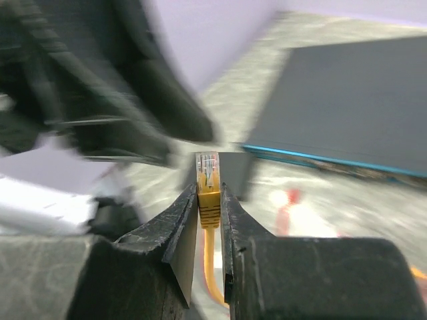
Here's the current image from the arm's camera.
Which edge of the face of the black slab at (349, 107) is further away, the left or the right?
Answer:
The left edge.
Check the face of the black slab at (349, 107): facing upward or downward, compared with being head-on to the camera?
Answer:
Upward.
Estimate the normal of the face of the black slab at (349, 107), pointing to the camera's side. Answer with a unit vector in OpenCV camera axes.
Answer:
(-0.48, -0.51, -0.71)
